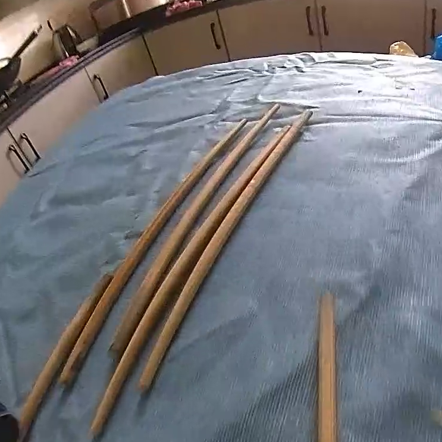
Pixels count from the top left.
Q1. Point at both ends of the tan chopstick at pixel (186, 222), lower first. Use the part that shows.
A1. (115, 353) and (278, 105)

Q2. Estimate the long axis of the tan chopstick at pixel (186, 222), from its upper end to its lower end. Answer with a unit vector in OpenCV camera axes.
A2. (-0.38, 0.67, -0.64)

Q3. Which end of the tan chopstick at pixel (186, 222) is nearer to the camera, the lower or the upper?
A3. Lower

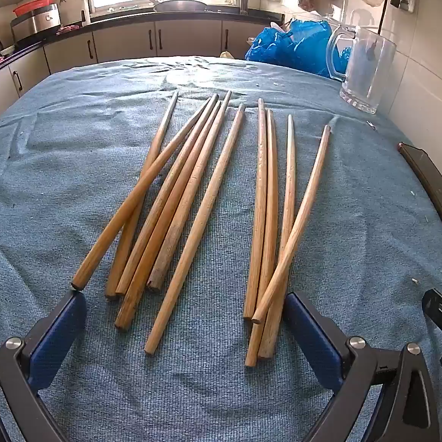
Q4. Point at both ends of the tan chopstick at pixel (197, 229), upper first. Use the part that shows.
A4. (244, 104) and (148, 353)

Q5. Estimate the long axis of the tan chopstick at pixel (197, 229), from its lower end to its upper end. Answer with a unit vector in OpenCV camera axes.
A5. (0.24, -0.76, 0.60)

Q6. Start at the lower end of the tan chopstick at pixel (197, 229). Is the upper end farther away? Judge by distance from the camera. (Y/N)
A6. Y

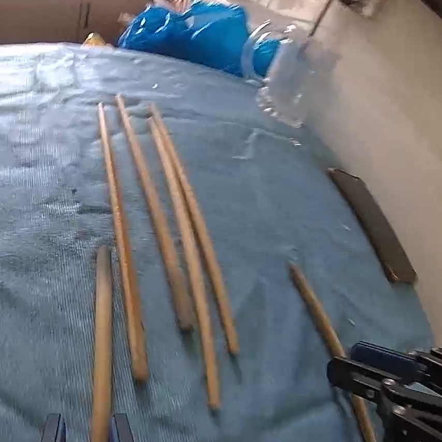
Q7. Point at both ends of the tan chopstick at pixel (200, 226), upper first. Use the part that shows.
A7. (151, 104) and (234, 355)

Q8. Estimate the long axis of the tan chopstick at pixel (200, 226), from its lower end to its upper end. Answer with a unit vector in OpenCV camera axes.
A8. (-0.26, -0.74, 0.62)

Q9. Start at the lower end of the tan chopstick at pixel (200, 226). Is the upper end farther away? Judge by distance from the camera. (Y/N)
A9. Y

